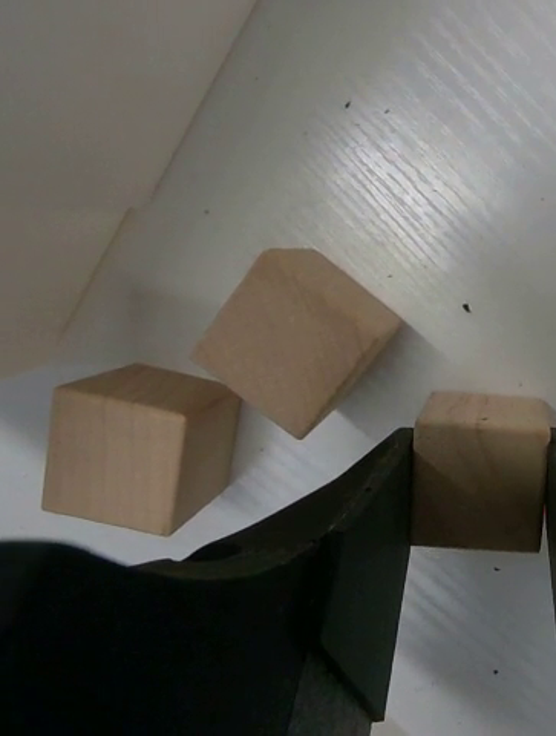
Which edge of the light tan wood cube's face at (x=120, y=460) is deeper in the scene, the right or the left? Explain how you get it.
Normal (right, down, forward): x=-0.36, y=0.16, z=-0.92
Result: Left
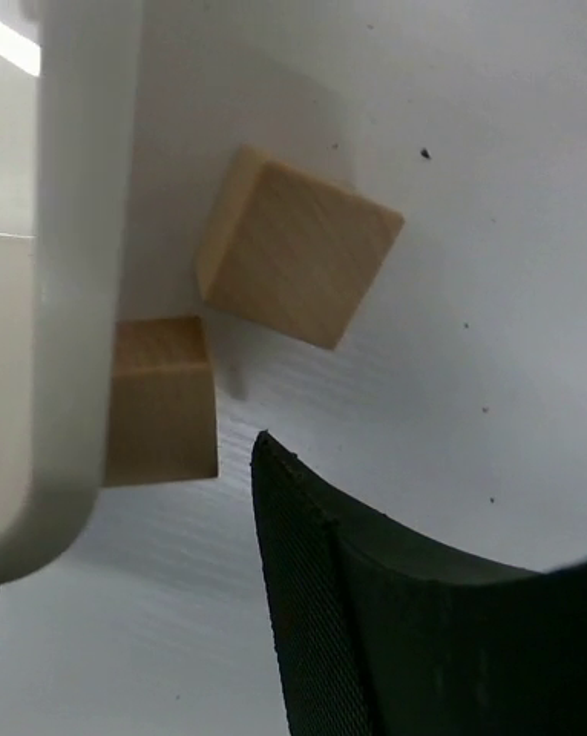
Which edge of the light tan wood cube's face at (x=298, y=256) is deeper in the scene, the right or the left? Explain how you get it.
Normal (right, down, forward): x=0.14, y=0.42, z=-0.90
Result: Right
